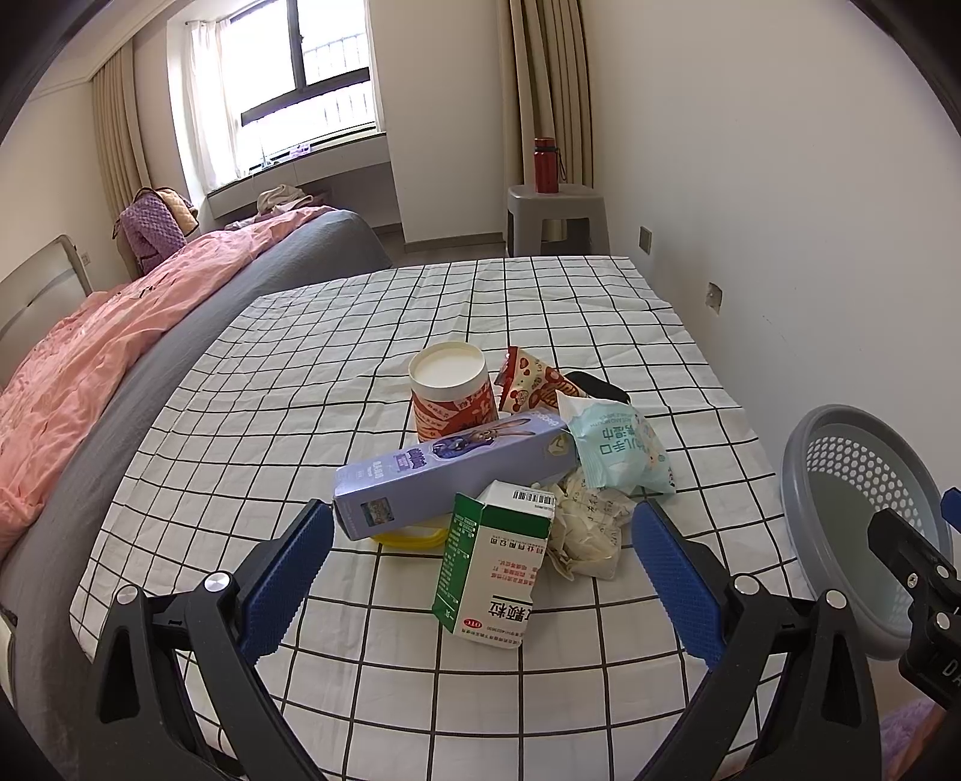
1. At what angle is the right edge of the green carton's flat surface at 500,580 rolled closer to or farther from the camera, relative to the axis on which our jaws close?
closer by 8 degrees
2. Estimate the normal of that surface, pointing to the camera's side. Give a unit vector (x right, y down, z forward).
[-0.13, -0.19, -0.97]
